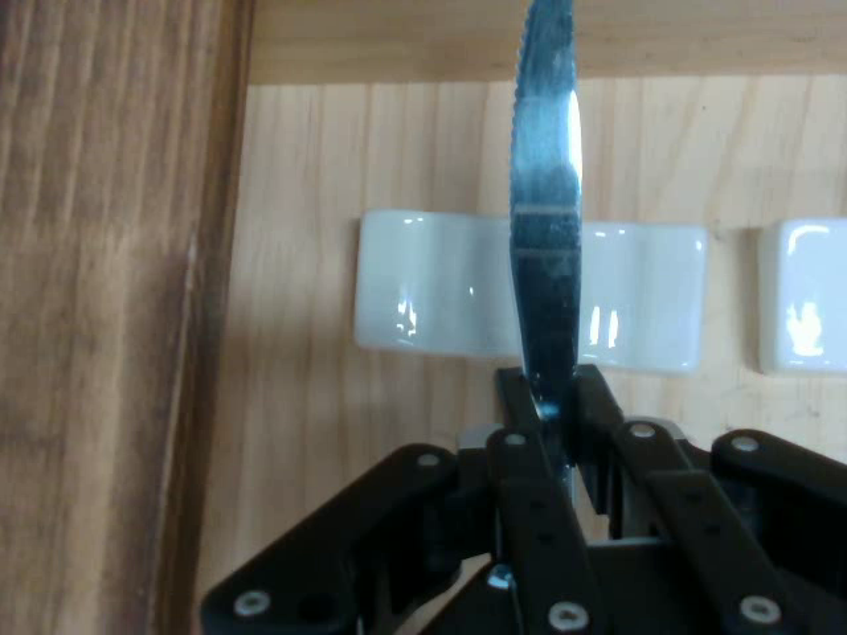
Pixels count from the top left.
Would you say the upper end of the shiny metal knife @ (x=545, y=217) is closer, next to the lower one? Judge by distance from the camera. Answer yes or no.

yes

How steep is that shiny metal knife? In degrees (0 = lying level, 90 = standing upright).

28 deg

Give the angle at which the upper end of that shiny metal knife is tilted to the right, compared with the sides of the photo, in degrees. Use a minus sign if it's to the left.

0

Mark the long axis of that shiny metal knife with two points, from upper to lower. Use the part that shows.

(x=545, y=0) and (x=547, y=419)

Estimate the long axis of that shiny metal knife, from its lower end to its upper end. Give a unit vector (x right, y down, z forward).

[-0.06, -0.94, -0.33]

